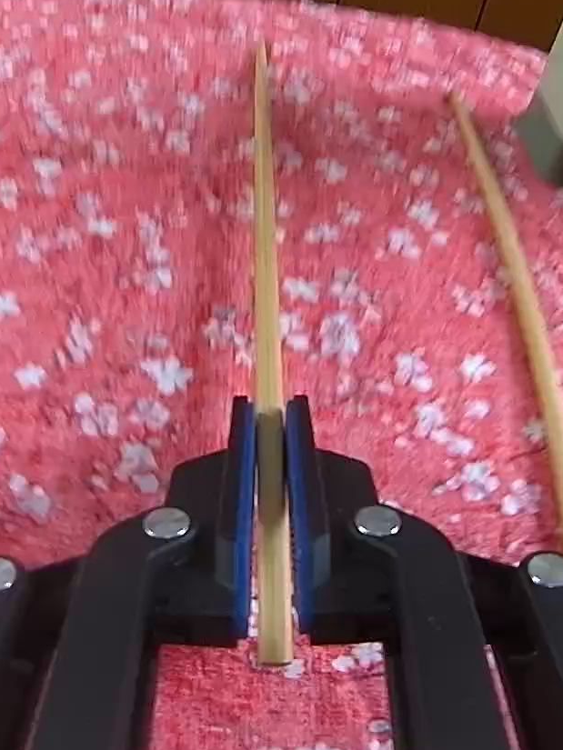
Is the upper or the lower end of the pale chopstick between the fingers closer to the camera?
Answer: The lower end.
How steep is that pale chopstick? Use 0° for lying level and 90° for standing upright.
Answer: 5 deg.
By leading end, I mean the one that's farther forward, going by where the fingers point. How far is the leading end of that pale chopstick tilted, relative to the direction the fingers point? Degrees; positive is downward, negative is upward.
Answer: -30
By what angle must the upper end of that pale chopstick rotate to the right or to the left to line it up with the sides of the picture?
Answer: Turn it 2 deg to the right.
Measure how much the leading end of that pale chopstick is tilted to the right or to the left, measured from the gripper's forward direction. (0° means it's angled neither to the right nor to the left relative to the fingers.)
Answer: 1 deg to the left.
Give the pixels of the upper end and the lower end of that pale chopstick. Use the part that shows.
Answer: x=260, y=43 and x=277, y=664
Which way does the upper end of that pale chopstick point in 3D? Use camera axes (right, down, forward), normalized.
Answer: (-0.04, -0.83, 0.56)
